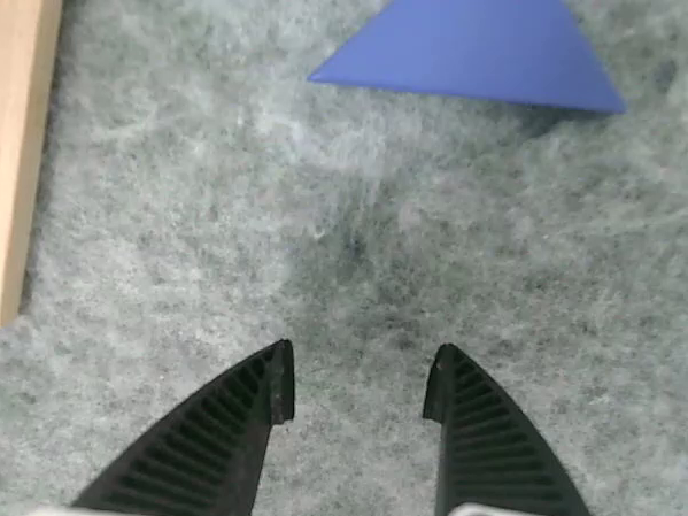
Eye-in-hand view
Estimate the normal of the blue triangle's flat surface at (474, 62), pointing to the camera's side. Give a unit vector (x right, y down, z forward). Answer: (0.05, 0.23, -0.97)
